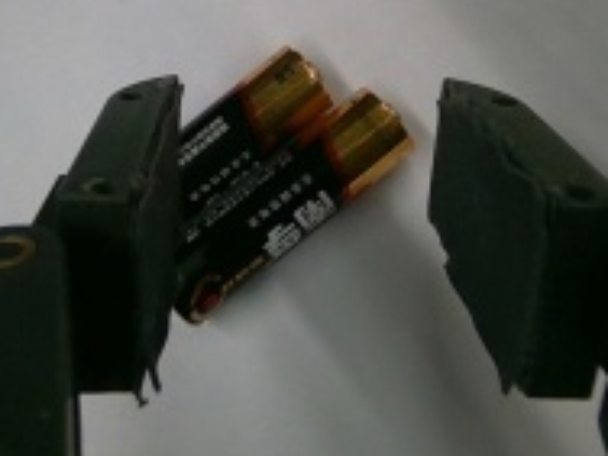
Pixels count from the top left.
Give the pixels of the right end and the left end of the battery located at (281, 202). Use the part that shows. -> (395, 113) and (164, 293)
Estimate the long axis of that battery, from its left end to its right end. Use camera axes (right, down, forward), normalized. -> (0.79, -0.62, 0.03)
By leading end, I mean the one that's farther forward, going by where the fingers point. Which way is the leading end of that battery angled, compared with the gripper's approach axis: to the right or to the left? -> to the right
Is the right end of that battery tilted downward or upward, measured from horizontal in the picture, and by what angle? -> 38 degrees upward
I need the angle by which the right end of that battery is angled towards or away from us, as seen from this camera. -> 2 degrees away from us
